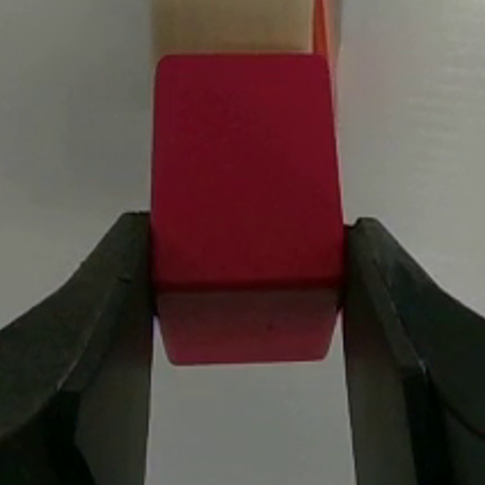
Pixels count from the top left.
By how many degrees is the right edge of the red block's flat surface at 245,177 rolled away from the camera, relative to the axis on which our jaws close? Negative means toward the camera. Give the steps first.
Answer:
Normal (right, down, forward): x=-0.02, y=-0.35, z=-0.94
Line between the fingertips: x=1.00, y=0.00, z=-0.02
Result: 0
